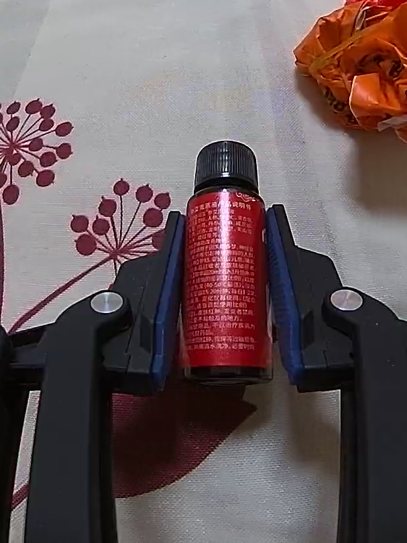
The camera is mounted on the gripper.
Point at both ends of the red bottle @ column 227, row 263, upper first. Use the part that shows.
column 226, row 141 and column 228, row 383
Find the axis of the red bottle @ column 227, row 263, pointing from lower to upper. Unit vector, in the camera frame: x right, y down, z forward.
x=0.02, y=-0.94, z=0.34
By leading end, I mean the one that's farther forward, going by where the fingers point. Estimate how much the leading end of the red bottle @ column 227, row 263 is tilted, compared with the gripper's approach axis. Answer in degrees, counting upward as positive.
34
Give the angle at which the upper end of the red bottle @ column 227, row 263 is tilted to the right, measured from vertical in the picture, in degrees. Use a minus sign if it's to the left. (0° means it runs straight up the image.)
0
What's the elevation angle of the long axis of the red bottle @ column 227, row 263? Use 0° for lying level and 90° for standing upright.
0°.
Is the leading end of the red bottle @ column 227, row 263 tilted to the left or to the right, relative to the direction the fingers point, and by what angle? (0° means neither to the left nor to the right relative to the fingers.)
0°.
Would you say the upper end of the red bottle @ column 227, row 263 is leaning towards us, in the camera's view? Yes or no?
No.
